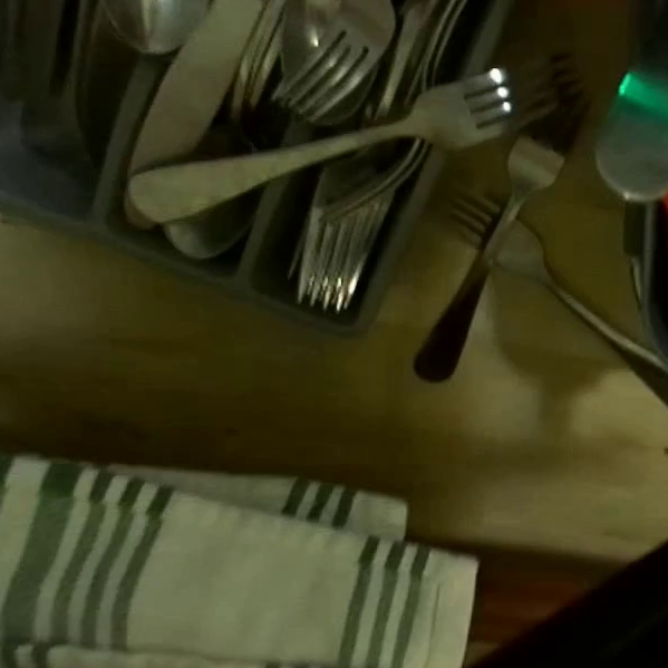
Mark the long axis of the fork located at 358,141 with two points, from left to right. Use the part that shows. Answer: 132,204 and 555,86
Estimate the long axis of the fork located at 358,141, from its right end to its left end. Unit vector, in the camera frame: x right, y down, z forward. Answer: (-0.85, 0.25, 0.46)
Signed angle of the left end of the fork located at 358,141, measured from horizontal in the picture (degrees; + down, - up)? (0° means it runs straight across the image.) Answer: 16
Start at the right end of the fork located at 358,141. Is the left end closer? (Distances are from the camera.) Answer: Nope
